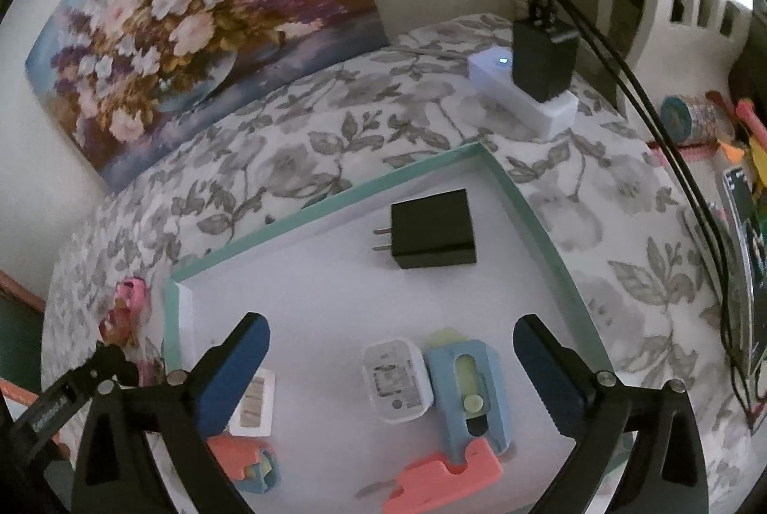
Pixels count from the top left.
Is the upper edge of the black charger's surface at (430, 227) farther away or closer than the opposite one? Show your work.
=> Normal (right, down, forward): (-0.37, -0.34, -0.86)
Result: farther away
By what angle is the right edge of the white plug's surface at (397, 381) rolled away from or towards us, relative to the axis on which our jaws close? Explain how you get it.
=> Normal (right, down, forward): (-0.27, -0.35, -0.90)
Line between the fingertips: (1.00, 0.00, -0.01)
Result: 15 degrees towards us
